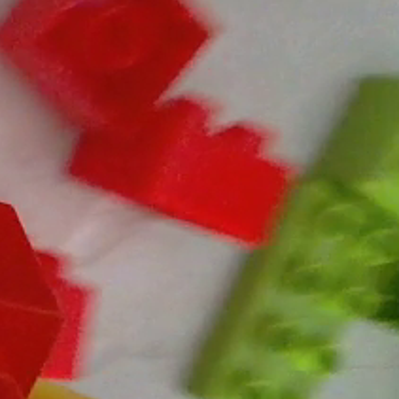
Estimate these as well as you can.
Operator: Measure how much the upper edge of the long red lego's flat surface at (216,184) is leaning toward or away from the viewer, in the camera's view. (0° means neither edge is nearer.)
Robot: 12° toward the viewer
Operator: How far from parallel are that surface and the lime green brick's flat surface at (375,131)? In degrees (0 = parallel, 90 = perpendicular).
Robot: 87°
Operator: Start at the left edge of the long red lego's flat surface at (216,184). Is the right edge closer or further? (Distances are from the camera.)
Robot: Further
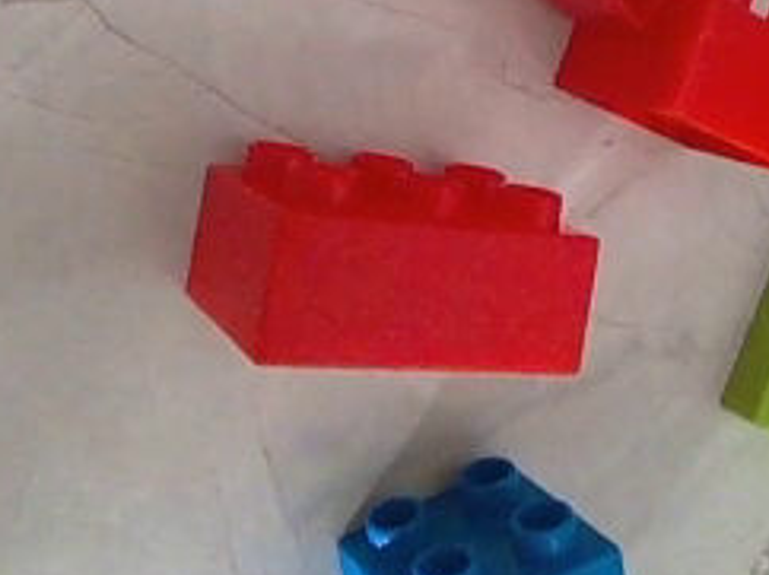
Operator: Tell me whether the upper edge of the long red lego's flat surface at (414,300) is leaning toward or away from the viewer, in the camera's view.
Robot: Toward the viewer
